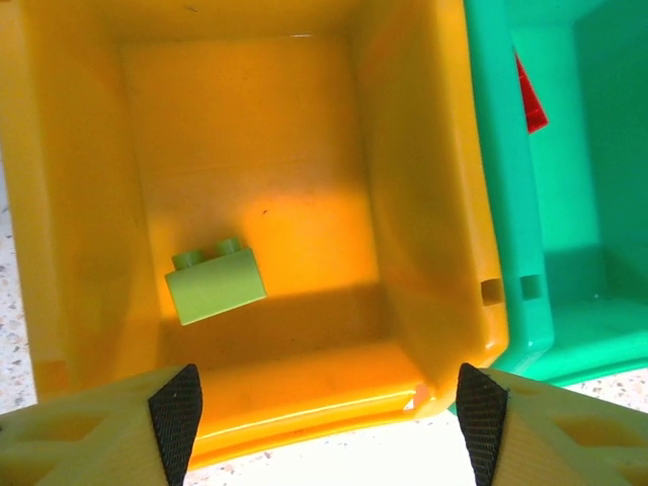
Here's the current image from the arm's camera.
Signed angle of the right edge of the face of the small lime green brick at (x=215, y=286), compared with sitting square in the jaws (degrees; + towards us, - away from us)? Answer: -13
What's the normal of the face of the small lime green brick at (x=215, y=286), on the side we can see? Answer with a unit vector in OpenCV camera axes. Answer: (0.20, 0.02, -0.98)
